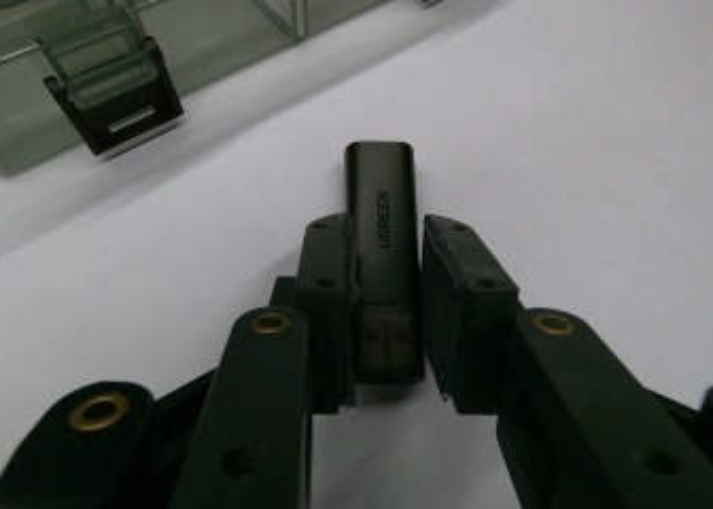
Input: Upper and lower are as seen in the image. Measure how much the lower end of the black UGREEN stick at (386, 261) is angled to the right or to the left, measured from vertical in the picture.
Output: Right by 4 degrees
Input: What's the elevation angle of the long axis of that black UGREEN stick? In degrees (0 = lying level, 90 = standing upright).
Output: 2 degrees
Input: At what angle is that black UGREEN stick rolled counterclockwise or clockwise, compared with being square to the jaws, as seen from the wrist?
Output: CCW by 3 degrees
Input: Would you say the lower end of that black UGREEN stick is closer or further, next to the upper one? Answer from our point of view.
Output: Closer
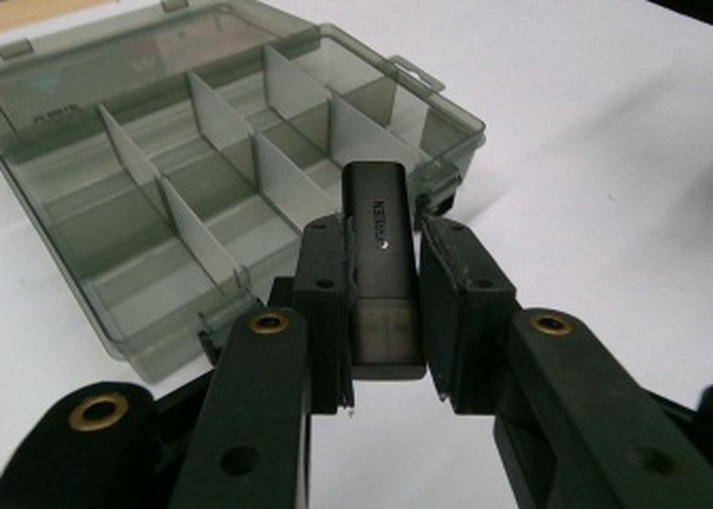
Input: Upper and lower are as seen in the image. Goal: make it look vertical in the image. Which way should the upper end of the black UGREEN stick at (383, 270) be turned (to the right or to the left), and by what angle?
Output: Turn it right by 4 degrees
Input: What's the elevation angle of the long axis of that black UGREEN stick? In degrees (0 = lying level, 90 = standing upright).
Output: 4 degrees
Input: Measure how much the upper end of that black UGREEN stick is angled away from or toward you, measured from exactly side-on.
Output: Away by 33 degrees
